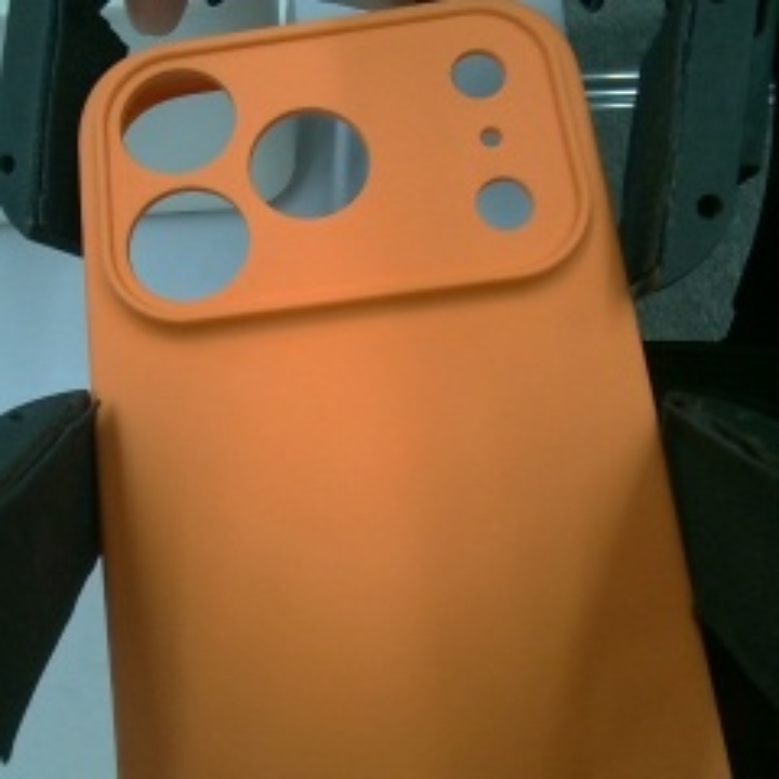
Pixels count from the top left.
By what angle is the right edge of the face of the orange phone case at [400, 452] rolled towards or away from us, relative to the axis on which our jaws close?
3 deg towards us
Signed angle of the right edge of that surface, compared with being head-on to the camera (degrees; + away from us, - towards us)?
5
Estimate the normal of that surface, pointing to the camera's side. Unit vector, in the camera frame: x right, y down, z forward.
[0.07, -0.19, -0.98]
